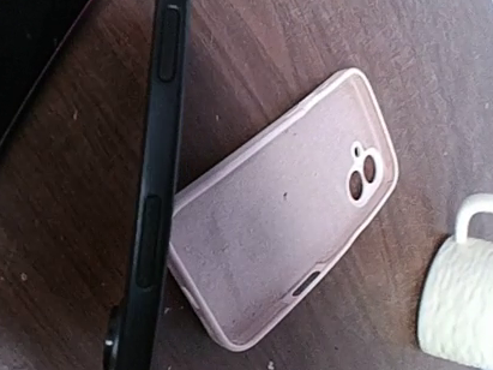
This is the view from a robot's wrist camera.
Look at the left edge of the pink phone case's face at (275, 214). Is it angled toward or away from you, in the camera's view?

Toward

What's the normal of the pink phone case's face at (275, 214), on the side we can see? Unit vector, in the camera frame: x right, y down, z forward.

(0.62, 0.04, -0.79)

